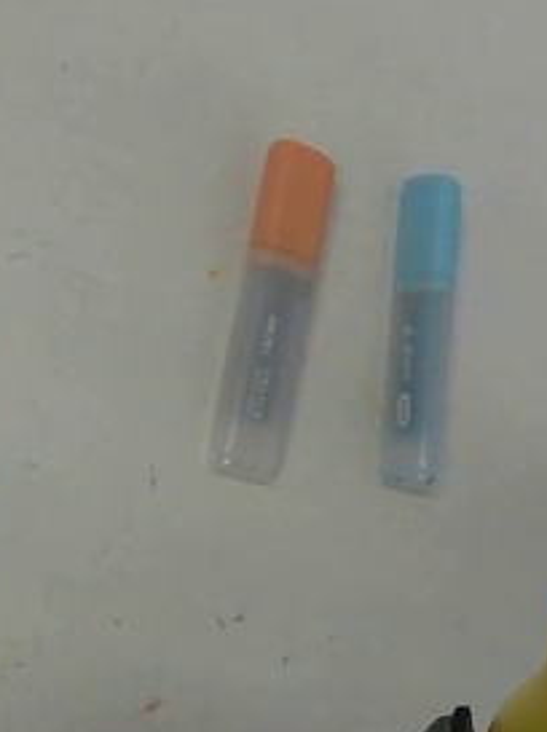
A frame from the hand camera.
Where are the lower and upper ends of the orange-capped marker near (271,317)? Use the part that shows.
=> (241,481) and (304,144)
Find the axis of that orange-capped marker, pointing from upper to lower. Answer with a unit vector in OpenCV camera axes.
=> x=-0.20, y=0.96, z=-0.17
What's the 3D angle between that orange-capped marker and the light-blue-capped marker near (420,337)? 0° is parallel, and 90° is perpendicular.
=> 6 degrees
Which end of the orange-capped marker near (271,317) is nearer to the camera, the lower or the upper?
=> lower
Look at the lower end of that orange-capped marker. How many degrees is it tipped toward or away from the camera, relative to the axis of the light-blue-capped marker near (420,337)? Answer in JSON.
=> {"direction": "away", "degrees": 2}
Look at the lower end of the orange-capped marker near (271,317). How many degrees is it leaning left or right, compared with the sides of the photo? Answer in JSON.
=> {"direction": "left", "degrees": 11}
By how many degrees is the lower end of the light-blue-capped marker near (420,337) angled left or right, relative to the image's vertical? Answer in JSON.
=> {"direction": "left", "degrees": 4}
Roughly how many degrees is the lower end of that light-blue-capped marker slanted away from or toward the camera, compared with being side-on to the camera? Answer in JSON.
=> {"direction": "toward", "degrees": 14}
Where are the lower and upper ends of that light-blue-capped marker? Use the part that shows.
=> (410,492) and (432,173)
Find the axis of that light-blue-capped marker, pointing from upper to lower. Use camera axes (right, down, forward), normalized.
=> x=-0.10, y=0.97, z=-0.20
